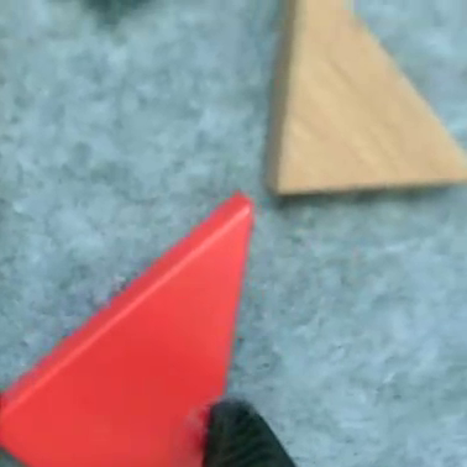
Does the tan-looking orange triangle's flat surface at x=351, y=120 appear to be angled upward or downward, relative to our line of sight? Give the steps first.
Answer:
Normal (right, down, forward): [0.22, 0.31, -0.92]
Result: down
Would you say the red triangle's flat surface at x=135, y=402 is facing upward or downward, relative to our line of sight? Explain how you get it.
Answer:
Normal (right, down, forward): [0.27, 0.31, -0.91]
Result: down
